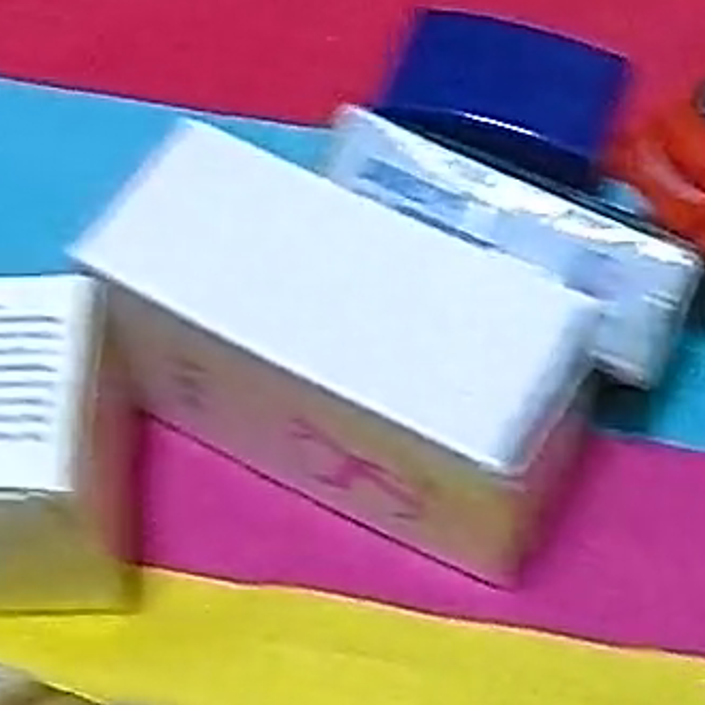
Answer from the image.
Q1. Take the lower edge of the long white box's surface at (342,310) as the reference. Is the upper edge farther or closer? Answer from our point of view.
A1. Farther.

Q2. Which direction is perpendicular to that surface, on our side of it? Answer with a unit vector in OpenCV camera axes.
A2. (-0.07, -0.56, -0.82)

